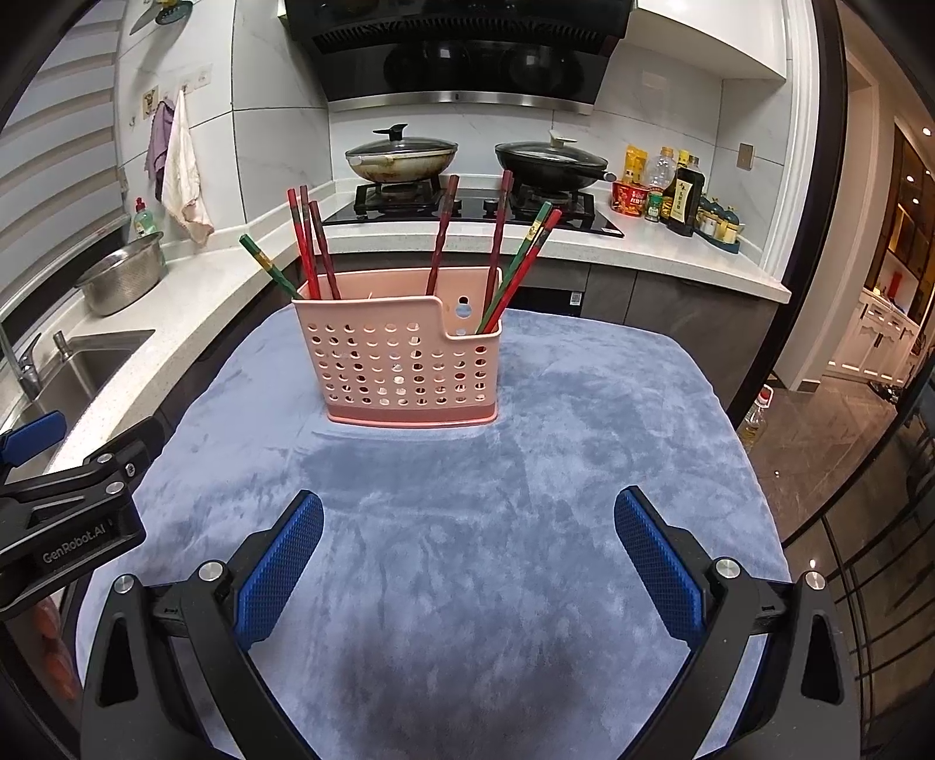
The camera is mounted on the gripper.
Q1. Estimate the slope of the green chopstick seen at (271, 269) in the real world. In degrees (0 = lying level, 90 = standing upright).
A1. 65 deg

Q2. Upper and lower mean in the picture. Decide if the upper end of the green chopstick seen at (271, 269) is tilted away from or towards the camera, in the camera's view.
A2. towards

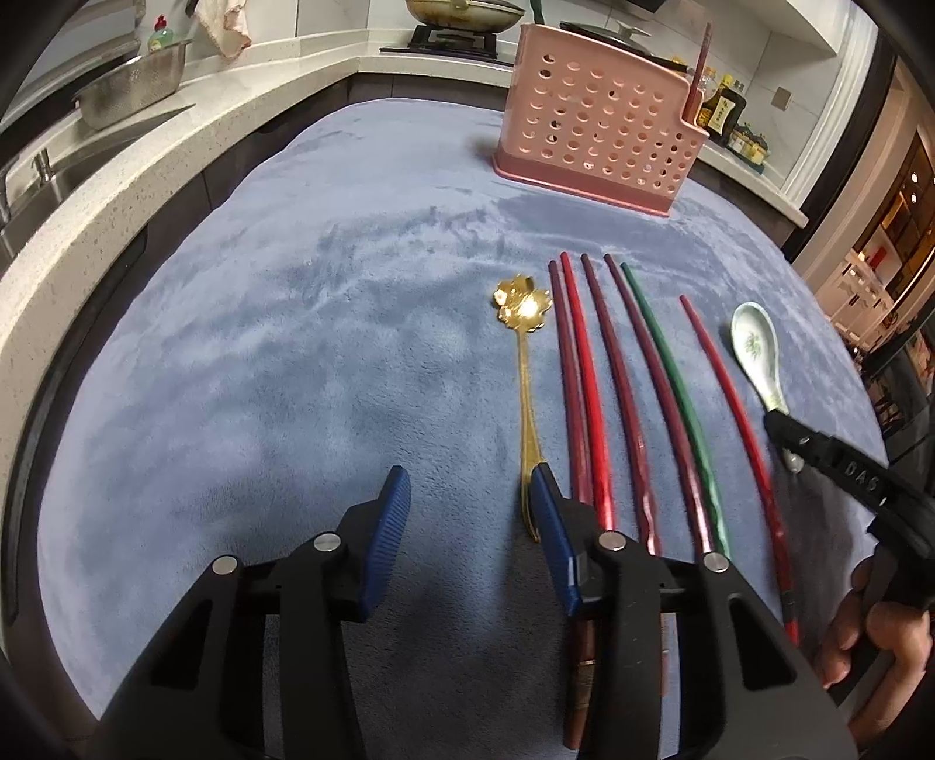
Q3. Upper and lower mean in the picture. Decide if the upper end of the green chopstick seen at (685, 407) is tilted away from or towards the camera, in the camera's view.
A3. away

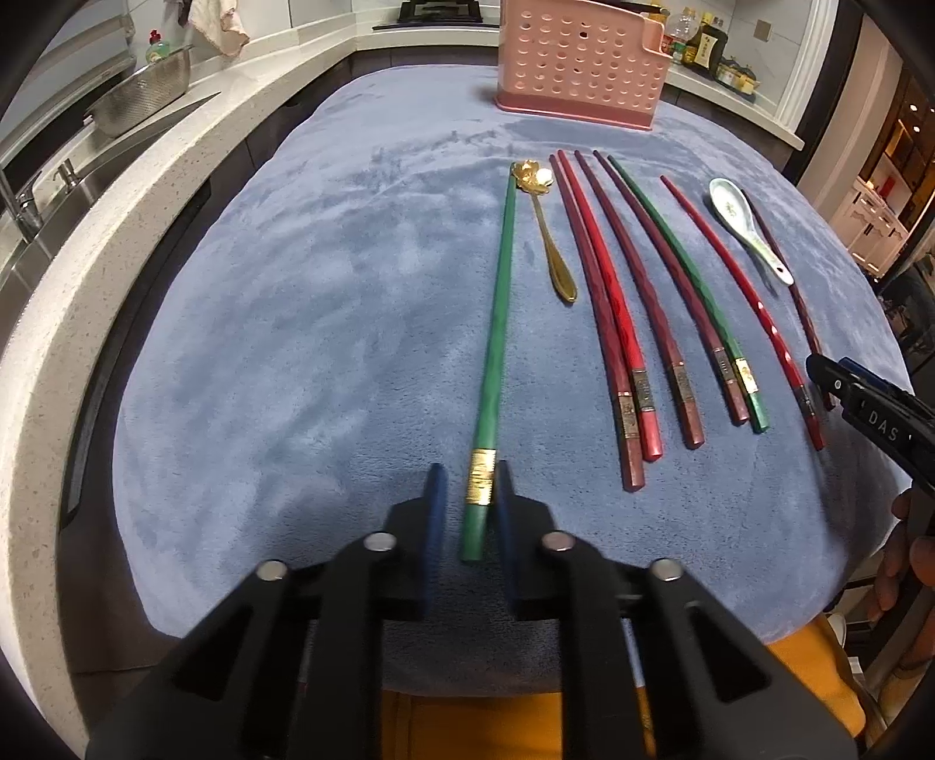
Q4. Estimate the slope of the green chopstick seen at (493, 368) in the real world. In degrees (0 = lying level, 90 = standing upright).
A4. 0 deg

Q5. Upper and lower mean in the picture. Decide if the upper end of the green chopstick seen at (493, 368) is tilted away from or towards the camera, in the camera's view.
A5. away

